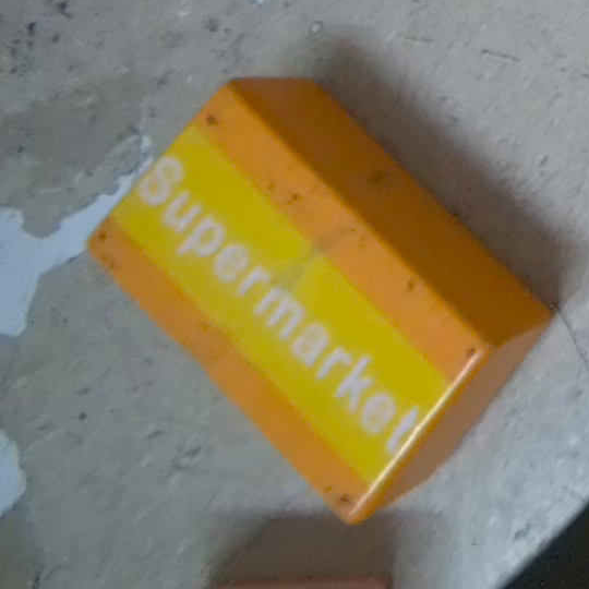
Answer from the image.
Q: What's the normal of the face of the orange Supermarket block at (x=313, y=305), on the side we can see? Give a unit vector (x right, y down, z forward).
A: (-0.71, 0.15, -0.69)
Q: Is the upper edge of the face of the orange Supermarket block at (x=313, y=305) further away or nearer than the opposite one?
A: nearer
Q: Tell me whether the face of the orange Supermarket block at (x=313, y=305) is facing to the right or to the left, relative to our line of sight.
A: left
